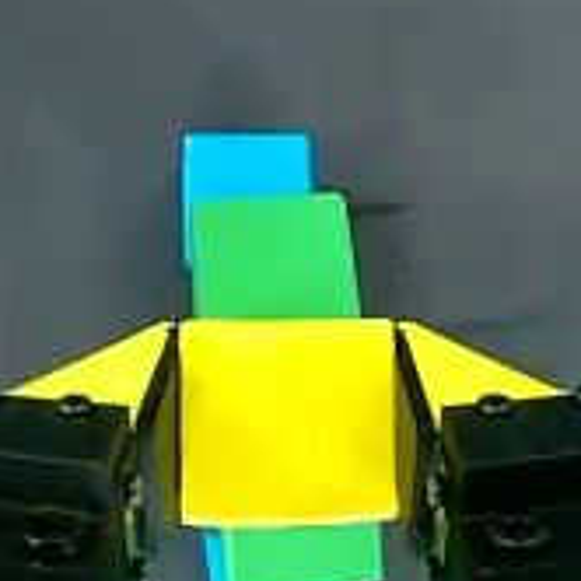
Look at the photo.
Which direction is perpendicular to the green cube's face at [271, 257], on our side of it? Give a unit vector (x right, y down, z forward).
[0.07, -0.09, -0.99]
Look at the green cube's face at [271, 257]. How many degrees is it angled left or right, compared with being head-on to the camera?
right by 3 degrees
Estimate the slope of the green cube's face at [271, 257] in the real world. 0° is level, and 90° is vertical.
3 degrees
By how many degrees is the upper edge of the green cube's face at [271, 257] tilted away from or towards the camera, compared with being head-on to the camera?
away by 7 degrees
